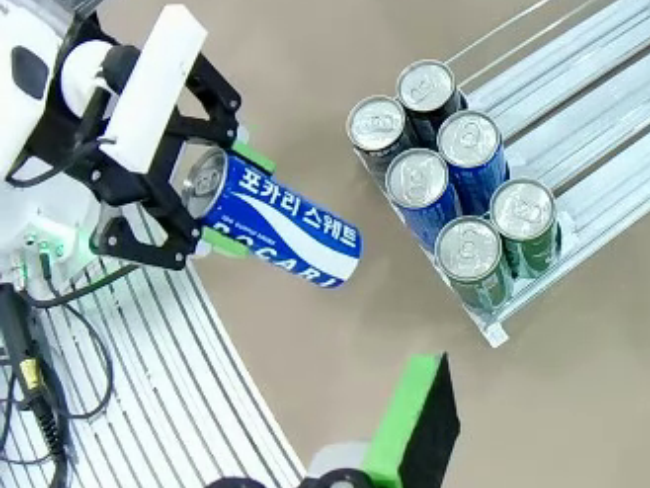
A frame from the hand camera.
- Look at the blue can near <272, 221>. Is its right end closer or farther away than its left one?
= Farther away
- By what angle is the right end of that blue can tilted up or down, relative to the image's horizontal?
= Down by 30°
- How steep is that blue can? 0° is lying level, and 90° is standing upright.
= 62°
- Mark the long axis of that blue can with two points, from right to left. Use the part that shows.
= <354, 268> and <191, 172>
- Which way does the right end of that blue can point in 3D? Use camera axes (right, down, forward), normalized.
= x=0.69, y=0.39, z=0.61
